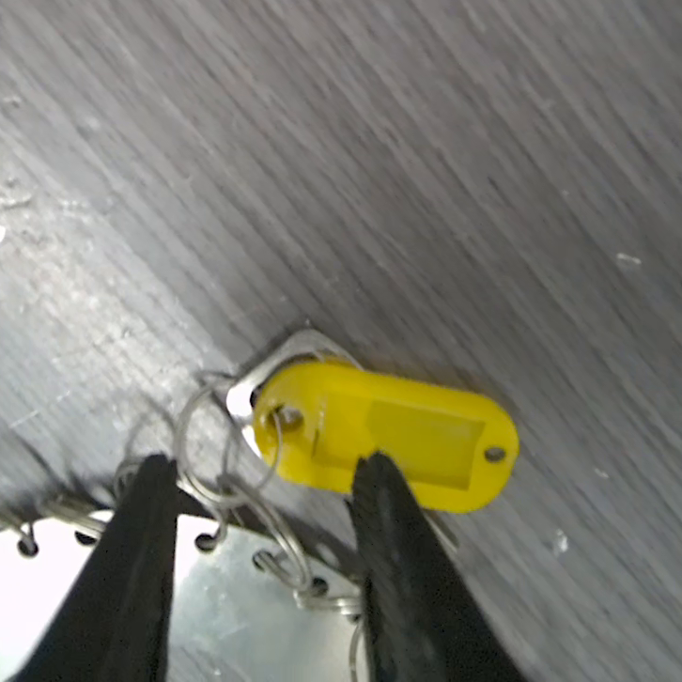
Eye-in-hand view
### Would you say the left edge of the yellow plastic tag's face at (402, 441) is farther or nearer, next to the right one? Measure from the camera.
Nearer.

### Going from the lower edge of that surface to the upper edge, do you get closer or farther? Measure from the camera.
Closer.

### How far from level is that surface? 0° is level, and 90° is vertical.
3°.

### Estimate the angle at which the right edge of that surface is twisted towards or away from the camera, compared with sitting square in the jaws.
Towards by 1°.

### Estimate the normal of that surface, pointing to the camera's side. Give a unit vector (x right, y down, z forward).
x=0.09, y=0.45, z=-0.89

